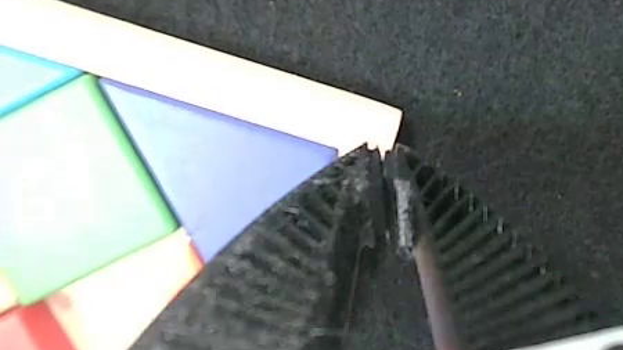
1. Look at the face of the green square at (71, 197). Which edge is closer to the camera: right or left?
right
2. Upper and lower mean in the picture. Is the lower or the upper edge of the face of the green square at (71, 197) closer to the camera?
upper
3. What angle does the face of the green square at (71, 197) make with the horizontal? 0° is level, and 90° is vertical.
4 deg
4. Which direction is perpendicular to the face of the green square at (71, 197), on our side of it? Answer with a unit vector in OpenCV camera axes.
x=-0.14, y=0.20, z=-0.97
